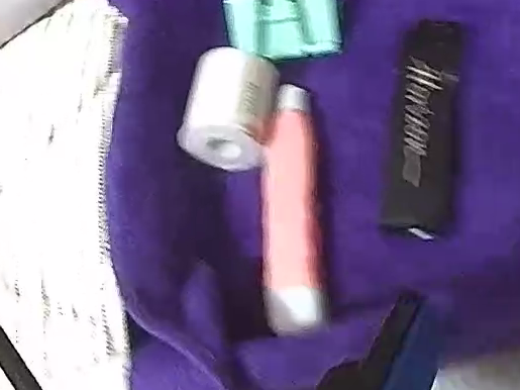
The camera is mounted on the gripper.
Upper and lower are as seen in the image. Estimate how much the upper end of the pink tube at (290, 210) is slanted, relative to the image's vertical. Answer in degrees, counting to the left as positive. 1
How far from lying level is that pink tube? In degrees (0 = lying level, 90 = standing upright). 3°
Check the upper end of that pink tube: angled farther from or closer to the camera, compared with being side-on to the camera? farther from the camera
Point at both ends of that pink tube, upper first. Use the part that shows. (292, 86) and (295, 333)
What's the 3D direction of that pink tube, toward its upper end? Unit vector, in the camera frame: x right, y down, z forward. (0.03, -0.87, 0.49)
